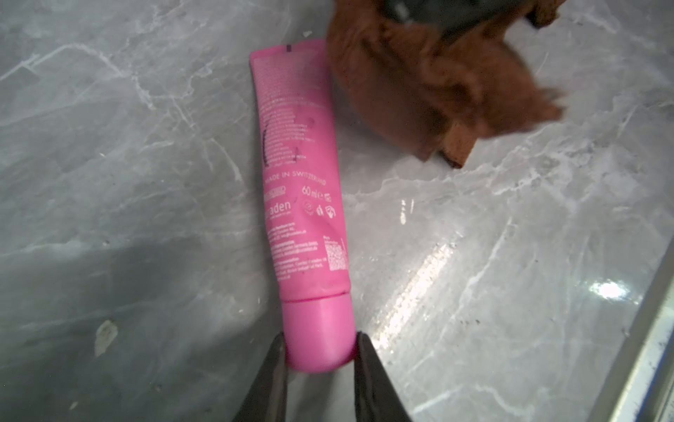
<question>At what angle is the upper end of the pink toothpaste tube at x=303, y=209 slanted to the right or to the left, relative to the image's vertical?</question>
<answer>Left by 7°</answer>
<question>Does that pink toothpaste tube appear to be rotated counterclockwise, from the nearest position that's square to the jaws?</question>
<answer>Yes</answer>
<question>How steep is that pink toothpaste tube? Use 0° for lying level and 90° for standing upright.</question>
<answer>4°</answer>
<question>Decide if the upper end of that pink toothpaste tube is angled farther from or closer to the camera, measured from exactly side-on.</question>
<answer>Farther</answer>
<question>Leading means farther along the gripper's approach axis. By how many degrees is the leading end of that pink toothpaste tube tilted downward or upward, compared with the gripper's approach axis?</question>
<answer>Up by 48°</answer>
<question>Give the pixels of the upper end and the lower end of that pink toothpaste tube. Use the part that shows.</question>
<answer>x=284, y=41 and x=322, y=372</answer>
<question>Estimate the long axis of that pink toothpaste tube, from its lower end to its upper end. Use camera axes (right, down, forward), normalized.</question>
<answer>[-0.15, -0.95, 0.26]</answer>
